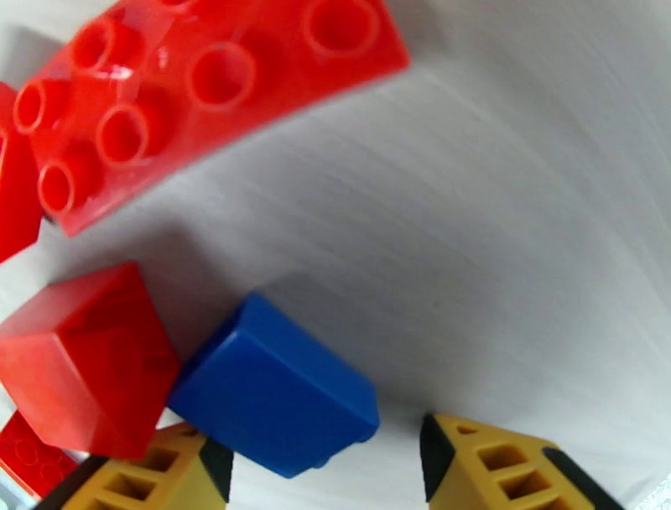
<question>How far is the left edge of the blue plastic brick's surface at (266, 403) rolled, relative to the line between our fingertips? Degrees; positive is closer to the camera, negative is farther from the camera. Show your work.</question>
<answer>Normal (right, down, forward): x=0.02, y=0.31, z=-0.95
Line between the fingertips: x=1.00, y=-0.01, z=0.00
Result: 1</answer>
